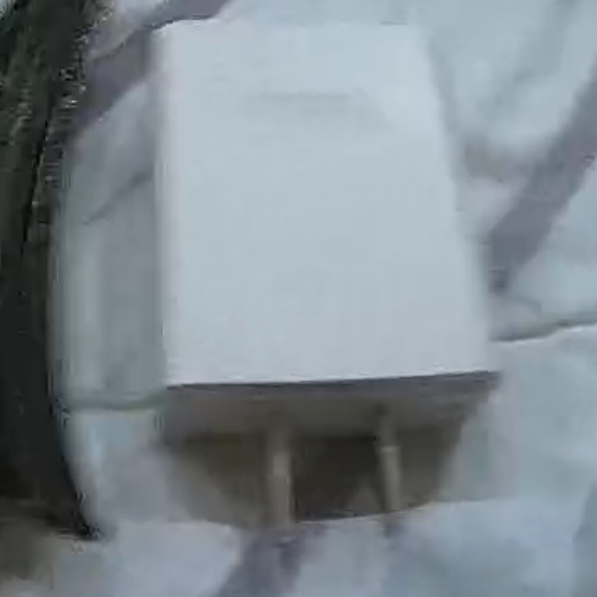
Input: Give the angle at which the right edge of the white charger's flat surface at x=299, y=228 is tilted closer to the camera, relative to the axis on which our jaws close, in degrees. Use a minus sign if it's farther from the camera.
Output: -7
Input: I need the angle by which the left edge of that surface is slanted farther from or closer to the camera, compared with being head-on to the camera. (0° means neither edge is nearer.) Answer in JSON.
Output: {"direction": "closer", "degrees": 10}
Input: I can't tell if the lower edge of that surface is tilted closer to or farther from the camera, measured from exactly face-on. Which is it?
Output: closer
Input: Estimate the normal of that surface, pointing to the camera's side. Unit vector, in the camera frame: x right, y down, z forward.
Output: [0.15, -0.41, -0.90]
